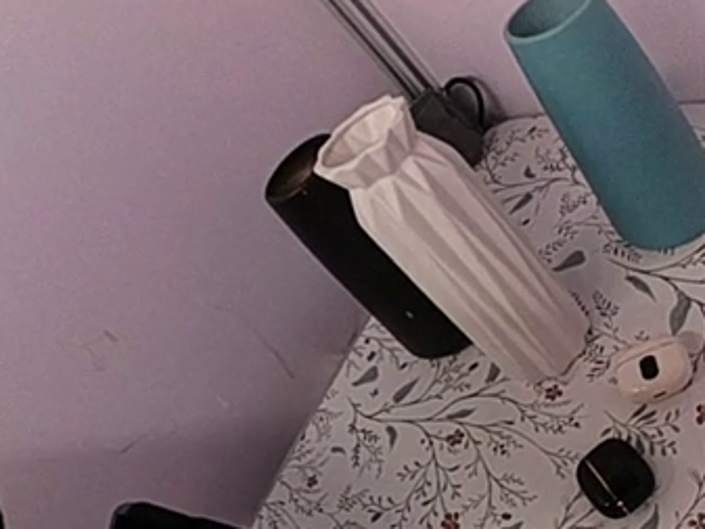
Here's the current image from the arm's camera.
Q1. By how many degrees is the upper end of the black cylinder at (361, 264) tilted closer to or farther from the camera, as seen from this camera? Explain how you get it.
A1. Ends: upper (272, 168); lower (450, 359)
Axis, lower to upper (right, down, forward): x=-0.61, y=-0.65, z=-0.45
Result: Closer to the camera by 28 deg

